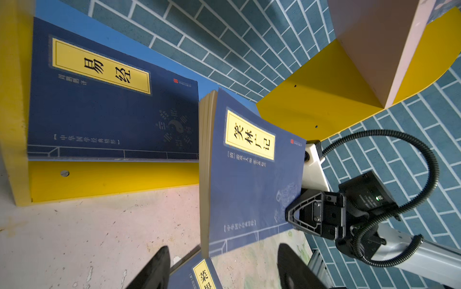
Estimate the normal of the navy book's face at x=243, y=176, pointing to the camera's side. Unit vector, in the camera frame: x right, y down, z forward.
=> x=0.72, y=-0.09, z=-0.69
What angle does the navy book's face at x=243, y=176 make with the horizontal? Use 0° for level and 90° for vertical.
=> 24°.
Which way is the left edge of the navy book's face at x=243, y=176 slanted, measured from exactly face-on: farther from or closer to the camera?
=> Closer.
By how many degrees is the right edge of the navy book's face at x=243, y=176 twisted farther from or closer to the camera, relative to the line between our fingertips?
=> Farther by 43°.
